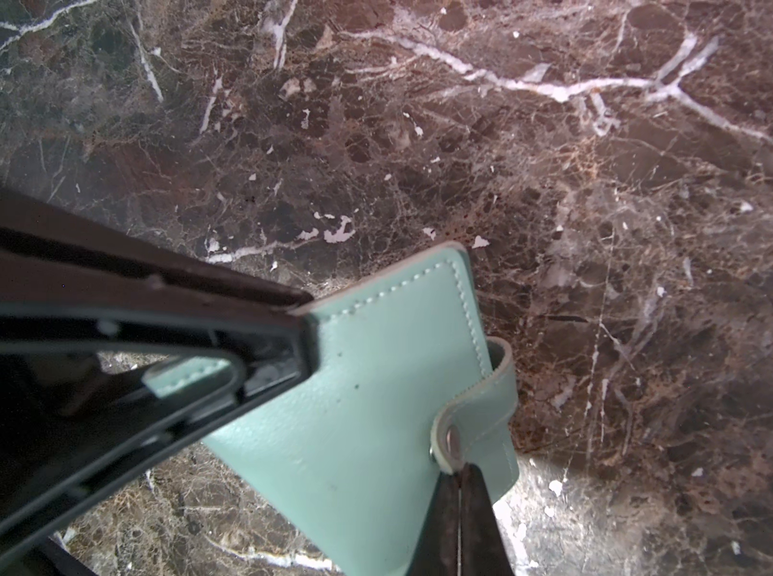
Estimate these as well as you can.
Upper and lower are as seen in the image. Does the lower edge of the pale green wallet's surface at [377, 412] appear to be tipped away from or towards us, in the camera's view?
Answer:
away
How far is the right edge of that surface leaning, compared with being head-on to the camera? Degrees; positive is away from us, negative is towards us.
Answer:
6
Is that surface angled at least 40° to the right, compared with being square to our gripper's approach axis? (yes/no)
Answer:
no
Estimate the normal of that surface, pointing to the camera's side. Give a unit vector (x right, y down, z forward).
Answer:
x=0.10, y=0.24, z=-0.97
